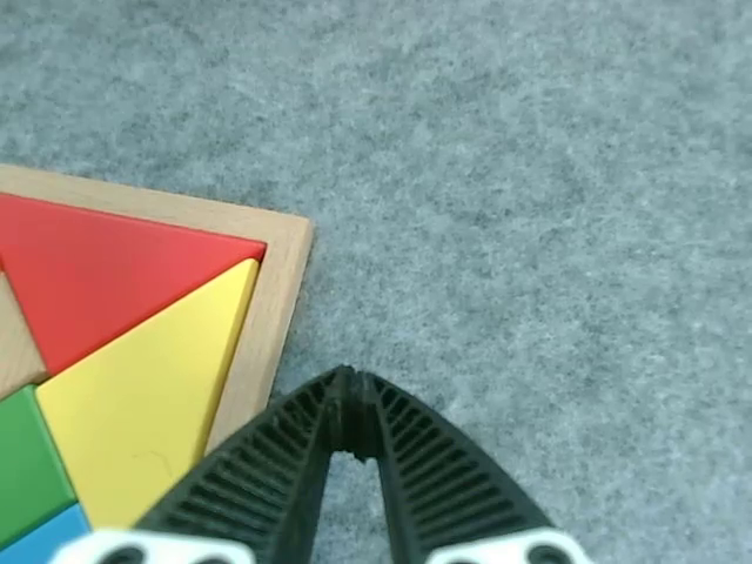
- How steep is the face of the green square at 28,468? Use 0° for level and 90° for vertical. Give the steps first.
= Normal (right, down, forward): x=-0.07, y=-0.30, z=-0.95
Up: x=-0.11, y=-0.27, z=-0.96
Result: 3°.
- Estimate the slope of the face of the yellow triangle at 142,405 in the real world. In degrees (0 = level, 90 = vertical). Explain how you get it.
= Normal (right, down, forward): x=-0.11, y=-0.27, z=-0.96
Up: x=-0.11, y=-0.27, z=-0.96
Result: 0°.
